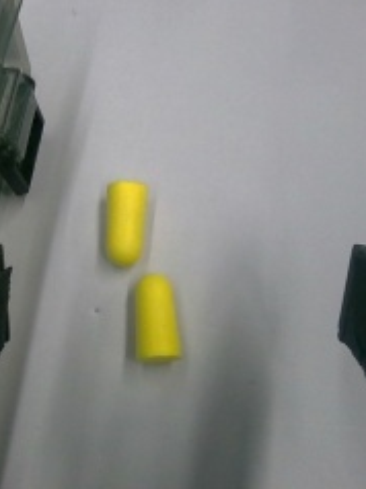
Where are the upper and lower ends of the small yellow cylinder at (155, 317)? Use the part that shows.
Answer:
(152, 274) and (159, 361)
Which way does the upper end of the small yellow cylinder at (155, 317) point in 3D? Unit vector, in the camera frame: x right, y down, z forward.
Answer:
x=-0.10, y=-0.90, z=0.43
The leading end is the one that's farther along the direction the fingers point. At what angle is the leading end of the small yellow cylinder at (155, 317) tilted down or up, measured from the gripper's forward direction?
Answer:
up by 46°
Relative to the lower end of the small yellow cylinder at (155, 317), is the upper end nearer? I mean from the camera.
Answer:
nope
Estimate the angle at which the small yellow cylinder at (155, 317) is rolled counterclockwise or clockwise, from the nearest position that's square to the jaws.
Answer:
counterclockwise by 4°
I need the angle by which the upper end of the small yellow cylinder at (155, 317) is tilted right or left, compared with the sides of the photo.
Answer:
left by 4°
